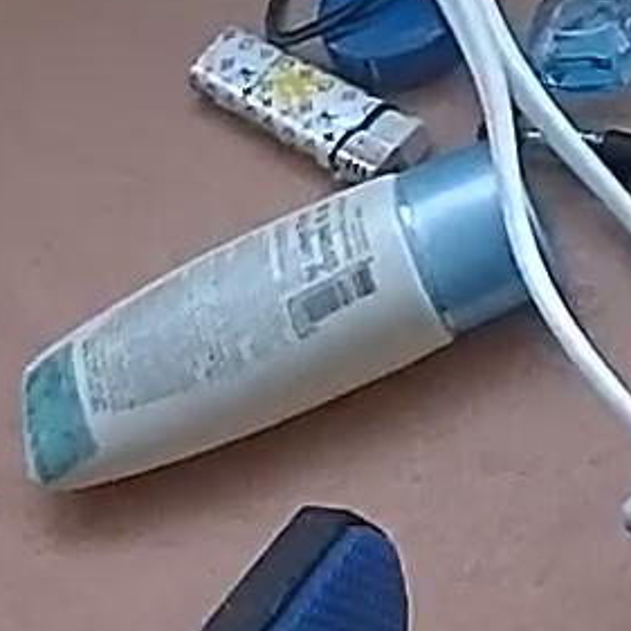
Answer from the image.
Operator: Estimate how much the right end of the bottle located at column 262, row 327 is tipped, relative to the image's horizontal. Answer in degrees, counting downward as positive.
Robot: -27
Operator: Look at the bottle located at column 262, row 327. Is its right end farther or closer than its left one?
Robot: closer
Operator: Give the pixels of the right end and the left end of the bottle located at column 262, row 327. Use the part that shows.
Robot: column 510, row 204 and column 19, row 452
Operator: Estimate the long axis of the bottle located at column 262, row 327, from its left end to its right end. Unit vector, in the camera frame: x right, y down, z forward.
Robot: (0.87, -0.42, -0.27)
